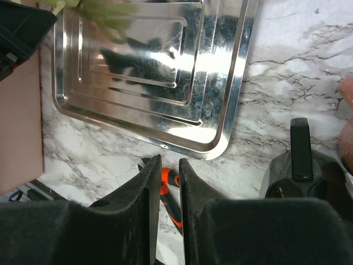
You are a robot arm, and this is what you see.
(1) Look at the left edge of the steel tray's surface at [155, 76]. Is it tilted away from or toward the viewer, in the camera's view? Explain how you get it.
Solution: Normal (right, down, forward): x=-0.48, y=0.17, z=-0.86
Result: away
